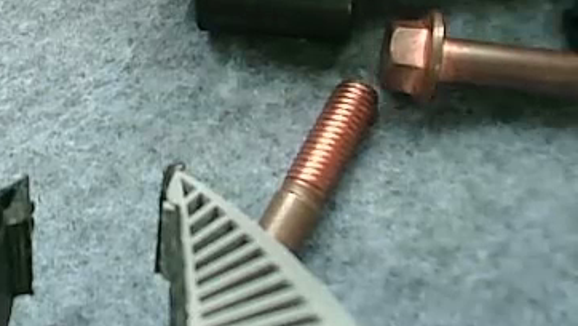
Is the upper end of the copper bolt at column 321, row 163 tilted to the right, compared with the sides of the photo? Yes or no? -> yes
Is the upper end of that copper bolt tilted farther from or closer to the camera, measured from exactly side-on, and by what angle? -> 19 degrees farther from the camera
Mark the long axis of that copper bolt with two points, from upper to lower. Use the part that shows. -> column 364, row 82 and column 279, row 243
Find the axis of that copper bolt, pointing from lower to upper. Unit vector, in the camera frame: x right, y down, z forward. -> (0.45, -0.84, 0.31)
